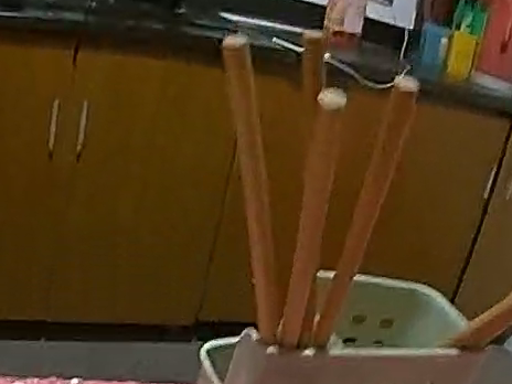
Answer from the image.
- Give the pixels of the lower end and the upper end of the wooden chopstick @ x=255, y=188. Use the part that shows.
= x=269, y=343 and x=233, y=34
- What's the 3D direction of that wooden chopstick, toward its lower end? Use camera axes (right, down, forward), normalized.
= x=0.08, y=0.82, z=0.57
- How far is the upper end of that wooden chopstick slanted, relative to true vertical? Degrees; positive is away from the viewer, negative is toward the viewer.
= -19
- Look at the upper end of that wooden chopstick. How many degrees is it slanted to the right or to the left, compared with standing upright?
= 18° left
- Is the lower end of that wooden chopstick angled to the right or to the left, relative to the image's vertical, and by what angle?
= 7° right
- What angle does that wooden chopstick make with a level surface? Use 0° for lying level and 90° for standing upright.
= 65°
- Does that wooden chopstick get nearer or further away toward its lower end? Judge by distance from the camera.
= further away
